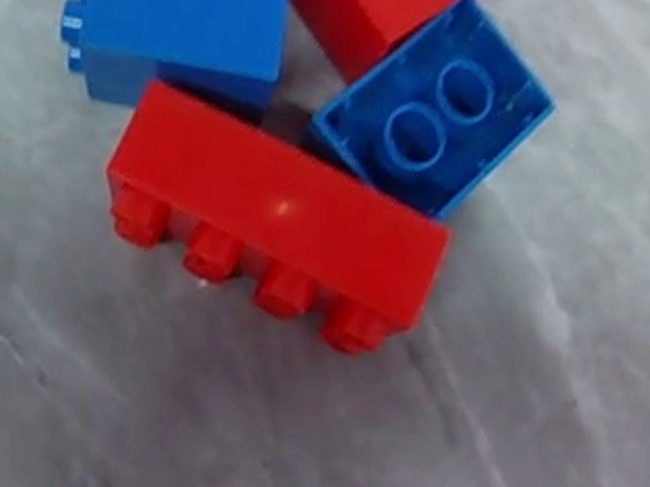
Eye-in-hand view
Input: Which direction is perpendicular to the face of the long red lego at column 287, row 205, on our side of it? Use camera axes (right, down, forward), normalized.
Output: (0.19, -0.13, -0.97)
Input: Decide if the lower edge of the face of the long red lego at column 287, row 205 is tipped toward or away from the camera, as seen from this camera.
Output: toward the camera
